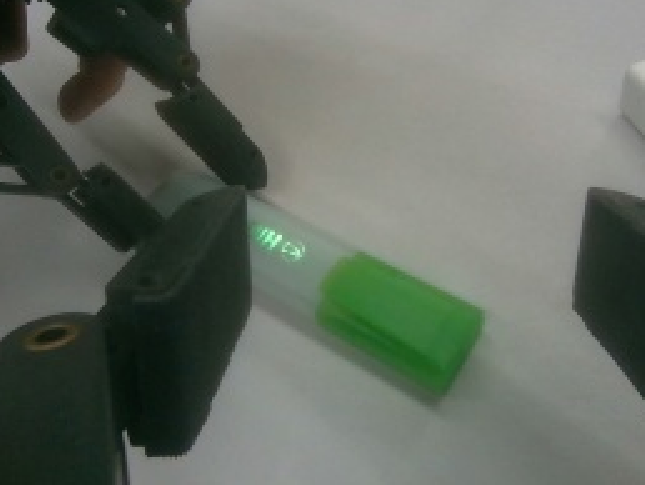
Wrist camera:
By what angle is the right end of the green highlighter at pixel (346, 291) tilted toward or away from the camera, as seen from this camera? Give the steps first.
Ends: right (464, 361); left (232, 224)
Axis, left to right (right, down, forward): (0.74, 0.40, -0.54)
Result: 30° toward
